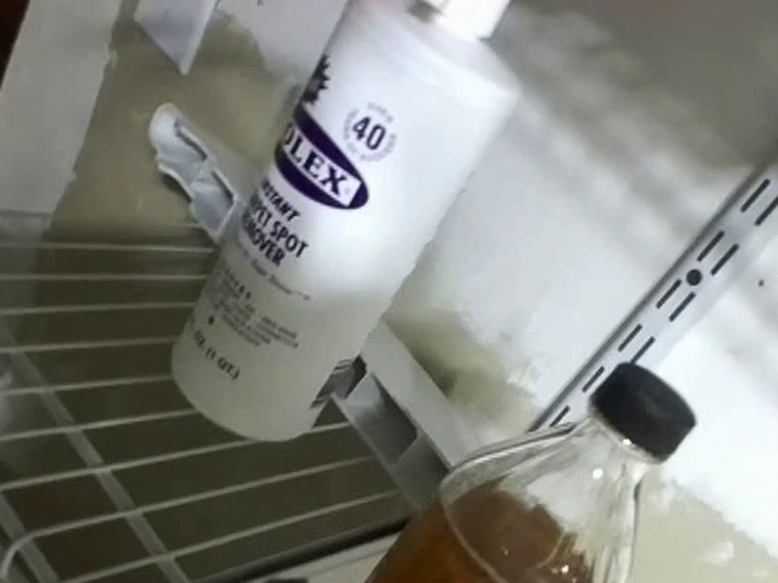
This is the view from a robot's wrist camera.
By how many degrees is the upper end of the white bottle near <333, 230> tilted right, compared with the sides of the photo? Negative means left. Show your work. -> Ends: upper <461, 20>; lower <216, 424>
Result: 31
